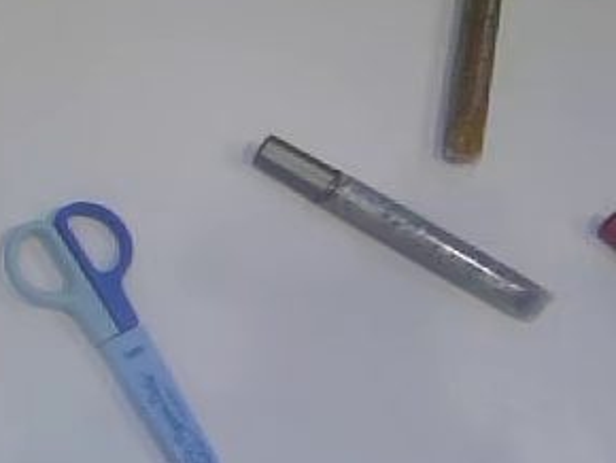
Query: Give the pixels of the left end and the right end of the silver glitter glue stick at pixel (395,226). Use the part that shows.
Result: (260,145) and (539,312)
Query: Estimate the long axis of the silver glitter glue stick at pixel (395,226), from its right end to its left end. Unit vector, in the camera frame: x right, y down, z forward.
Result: x=-0.82, y=-0.53, z=-0.21
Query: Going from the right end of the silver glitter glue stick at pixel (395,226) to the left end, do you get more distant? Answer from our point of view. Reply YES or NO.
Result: NO
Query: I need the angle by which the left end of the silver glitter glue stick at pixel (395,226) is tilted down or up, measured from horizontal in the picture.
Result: 31 degrees up
